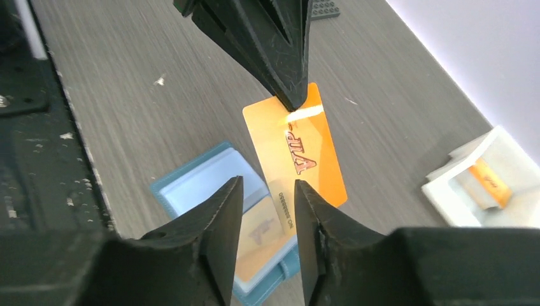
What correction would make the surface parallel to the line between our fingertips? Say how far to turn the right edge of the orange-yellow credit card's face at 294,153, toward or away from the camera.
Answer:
turn it 24° toward the camera
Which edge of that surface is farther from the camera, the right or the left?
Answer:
the right edge
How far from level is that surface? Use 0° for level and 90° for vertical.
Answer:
33°
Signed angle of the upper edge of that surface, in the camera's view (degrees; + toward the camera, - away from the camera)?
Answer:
7
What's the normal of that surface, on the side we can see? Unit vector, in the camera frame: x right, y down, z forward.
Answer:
(0.41, 0.11, -0.91)
